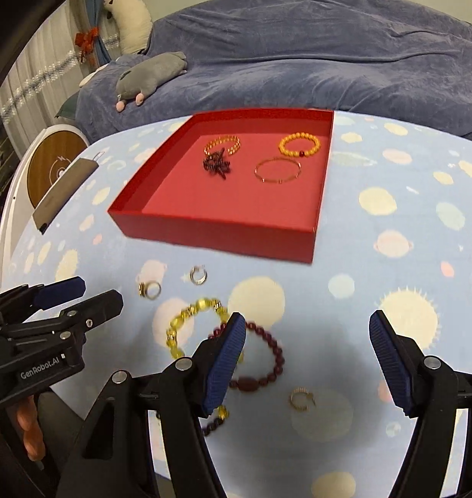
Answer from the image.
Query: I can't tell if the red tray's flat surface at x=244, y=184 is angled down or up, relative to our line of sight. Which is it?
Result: Up
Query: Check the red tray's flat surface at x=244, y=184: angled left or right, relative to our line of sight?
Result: Left
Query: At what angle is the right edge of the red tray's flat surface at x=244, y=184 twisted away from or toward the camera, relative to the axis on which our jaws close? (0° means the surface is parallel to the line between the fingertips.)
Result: 0°
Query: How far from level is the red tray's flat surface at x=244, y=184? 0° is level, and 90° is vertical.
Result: 1°
